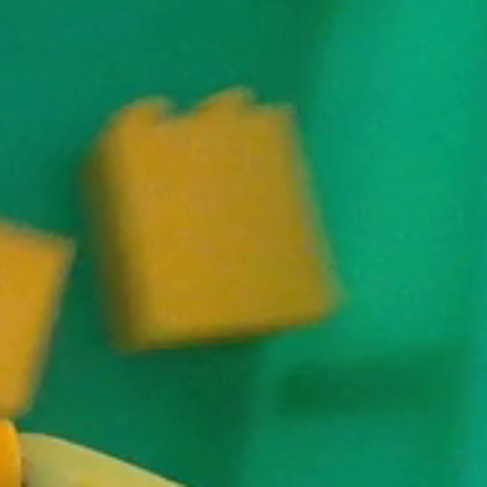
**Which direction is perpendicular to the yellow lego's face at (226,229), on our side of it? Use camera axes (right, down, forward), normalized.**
x=0.29, y=-0.18, z=-0.94

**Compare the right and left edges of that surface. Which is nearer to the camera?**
the left edge

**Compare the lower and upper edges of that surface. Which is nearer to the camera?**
the lower edge

